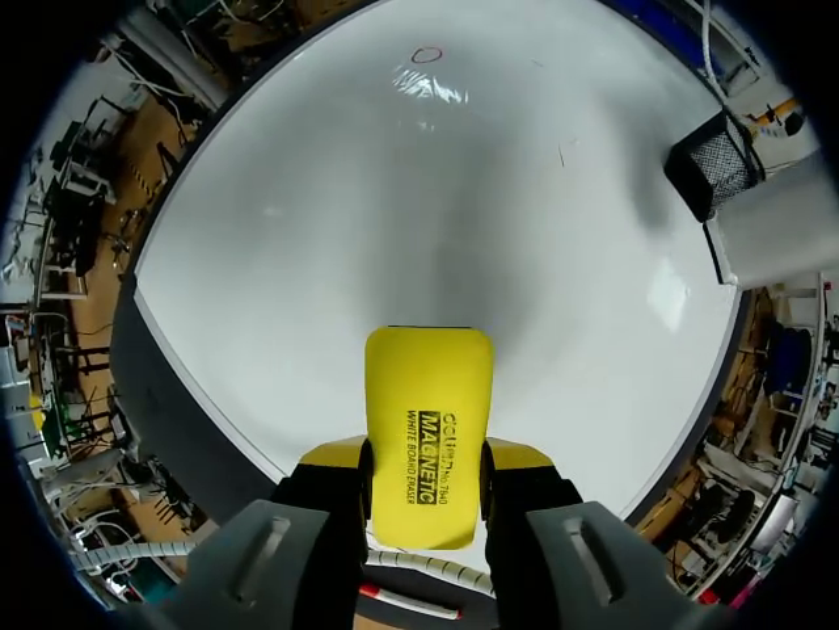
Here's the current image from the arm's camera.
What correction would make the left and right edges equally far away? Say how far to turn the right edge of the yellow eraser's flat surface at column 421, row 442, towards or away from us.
Turn it 2 degrees away from us.

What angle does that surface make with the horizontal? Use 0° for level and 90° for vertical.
3 degrees.

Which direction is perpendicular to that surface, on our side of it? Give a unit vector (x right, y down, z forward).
x=-0.04, y=-0.06, z=-1.00

